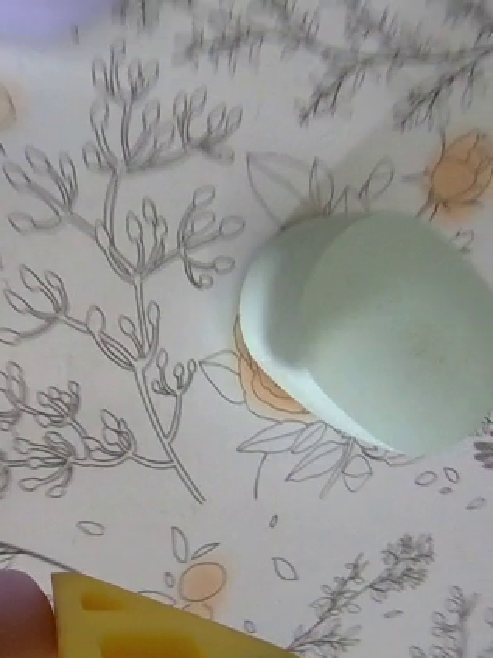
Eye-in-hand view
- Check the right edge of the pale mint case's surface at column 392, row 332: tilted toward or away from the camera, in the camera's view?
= away from the camera
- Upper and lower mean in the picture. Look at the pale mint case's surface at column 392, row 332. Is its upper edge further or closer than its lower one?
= closer
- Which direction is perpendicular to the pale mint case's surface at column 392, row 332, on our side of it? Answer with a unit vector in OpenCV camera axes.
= [0.55, 0.11, -0.83]
